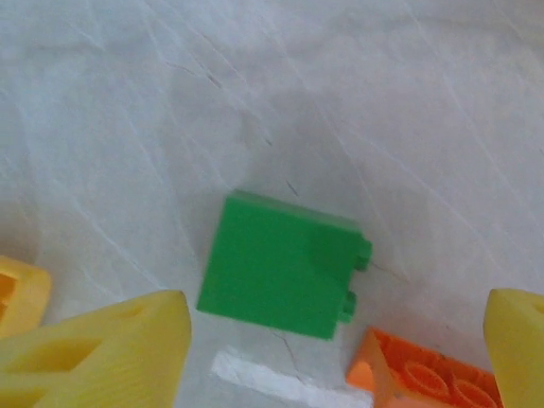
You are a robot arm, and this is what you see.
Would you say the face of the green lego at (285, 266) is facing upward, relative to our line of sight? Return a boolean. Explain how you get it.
Normal (right, down, forward): (-0.03, 0.18, -0.98)
Result: false
